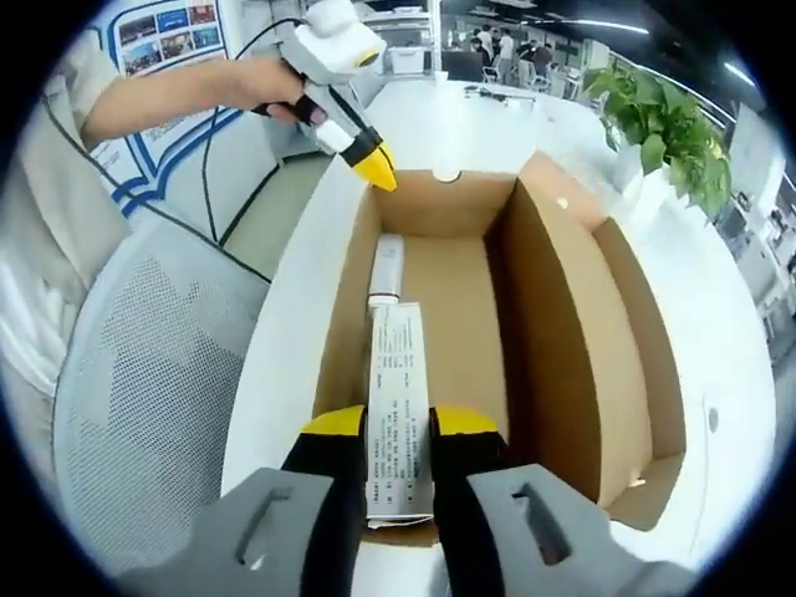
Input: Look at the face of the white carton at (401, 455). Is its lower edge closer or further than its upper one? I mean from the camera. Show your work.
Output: Normal (right, down, forward): (-0.08, -0.74, -0.66)
Result: Closer.
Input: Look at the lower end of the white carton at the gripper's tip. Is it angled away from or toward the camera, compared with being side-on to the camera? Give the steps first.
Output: Ends: lower (397, 528); upper (401, 303)
Axis, upper to lower (right, down, forward): (-0.02, 0.71, -0.71)
Result: Toward.
